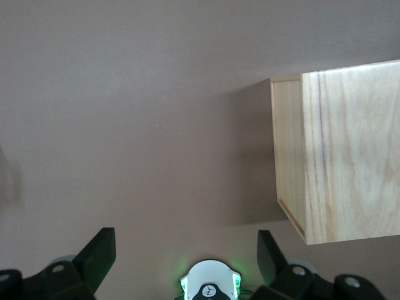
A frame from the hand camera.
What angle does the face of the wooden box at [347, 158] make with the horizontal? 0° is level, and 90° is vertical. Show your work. Normal (right, down, forward): x=-0.01, y=0.24, z=-0.97
Up: x=-0.01, y=0.23, z=-0.97
Result: 0°
